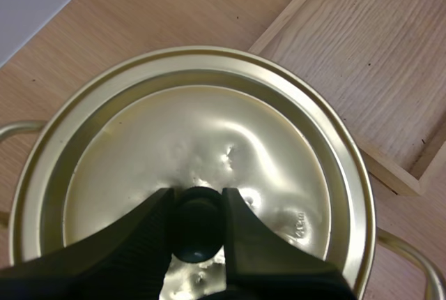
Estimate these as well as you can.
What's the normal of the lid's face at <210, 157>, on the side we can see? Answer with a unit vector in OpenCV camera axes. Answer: (0.01, -0.02, -1.00)
